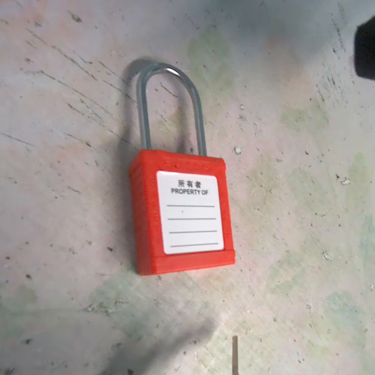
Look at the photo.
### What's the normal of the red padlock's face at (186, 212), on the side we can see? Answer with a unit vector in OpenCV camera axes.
[0.42, -0.26, -0.87]

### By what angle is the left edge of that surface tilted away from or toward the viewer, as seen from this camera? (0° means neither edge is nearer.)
25 degrees toward

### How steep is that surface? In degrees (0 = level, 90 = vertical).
0 degrees

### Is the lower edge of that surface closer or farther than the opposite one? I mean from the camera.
Closer

